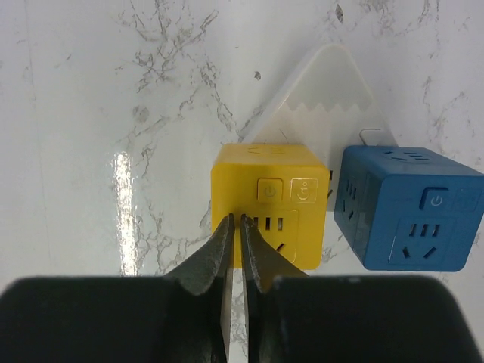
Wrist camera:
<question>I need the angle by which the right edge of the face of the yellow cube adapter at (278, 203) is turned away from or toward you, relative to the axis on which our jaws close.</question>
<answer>0 degrees</answer>
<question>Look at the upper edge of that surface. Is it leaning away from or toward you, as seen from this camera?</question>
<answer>Toward</answer>
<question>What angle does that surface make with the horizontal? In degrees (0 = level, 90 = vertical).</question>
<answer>7 degrees</answer>
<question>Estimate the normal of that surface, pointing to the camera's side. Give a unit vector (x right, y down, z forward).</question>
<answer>(0.00, 0.24, -0.97)</answer>
